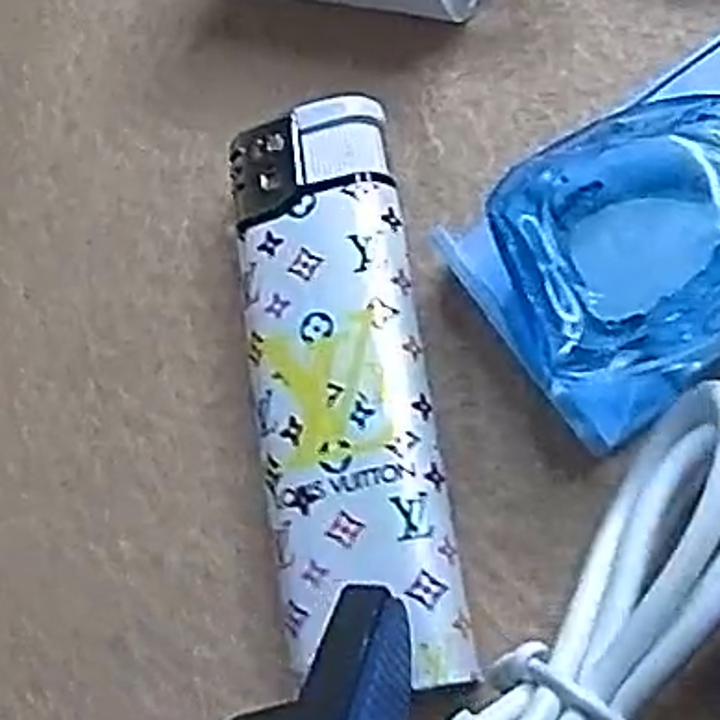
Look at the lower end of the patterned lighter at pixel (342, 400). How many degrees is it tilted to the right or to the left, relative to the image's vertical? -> 10° to the right
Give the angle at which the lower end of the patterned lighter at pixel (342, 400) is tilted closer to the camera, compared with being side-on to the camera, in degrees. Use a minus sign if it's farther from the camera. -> 22
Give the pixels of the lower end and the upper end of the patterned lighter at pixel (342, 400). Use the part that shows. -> (398, 695) and (297, 103)
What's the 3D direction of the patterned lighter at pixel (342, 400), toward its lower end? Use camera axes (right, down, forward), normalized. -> [0.16, 0.91, -0.37]
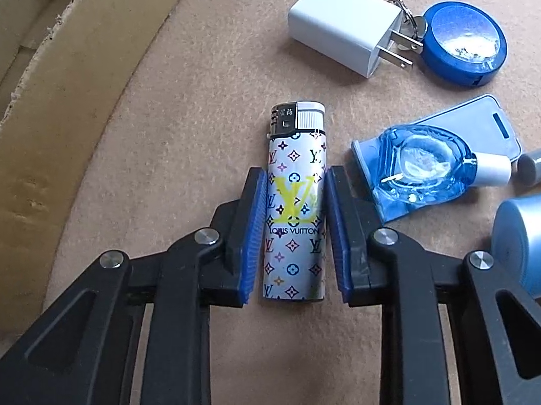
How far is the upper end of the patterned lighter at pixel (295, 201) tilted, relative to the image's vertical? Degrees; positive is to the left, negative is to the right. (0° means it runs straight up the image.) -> -1
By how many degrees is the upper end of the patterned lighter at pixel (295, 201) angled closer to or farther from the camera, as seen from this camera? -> 5° farther from the camera
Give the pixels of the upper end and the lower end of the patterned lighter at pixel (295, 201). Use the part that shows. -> (296, 101) and (294, 301)
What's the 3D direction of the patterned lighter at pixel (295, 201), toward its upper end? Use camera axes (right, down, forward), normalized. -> [0.03, -1.00, 0.07]
